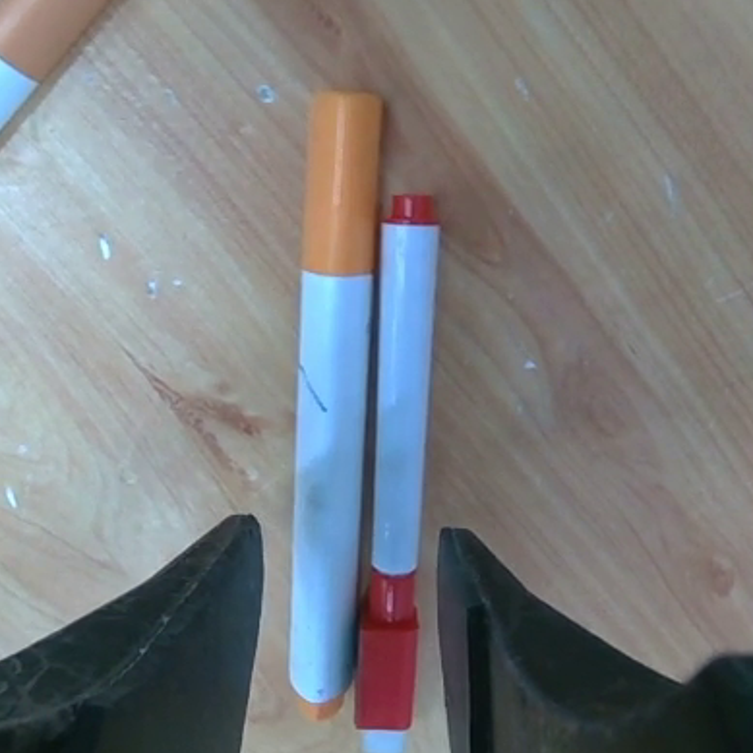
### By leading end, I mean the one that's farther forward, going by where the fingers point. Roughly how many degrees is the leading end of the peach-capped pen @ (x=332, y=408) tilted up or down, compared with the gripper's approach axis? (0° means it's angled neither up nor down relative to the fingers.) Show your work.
Ends: upper (x=345, y=91); lower (x=320, y=719)
Axis, lower to upper (right, down, forward): x=0.05, y=-0.97, z=-0.24
Fingers: x=0.01, y=-0.72, z=0.70
Result: 58 degrees up

